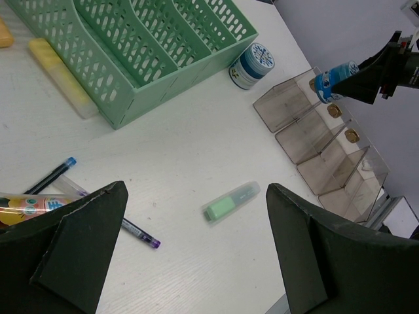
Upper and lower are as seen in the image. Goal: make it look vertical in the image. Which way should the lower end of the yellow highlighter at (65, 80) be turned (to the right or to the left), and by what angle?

turn it 37 deg to the left

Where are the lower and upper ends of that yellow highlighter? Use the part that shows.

(92, 116) and (34, 39)

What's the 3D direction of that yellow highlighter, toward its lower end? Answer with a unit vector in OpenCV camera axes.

[0.58, 0.80, 0.12]

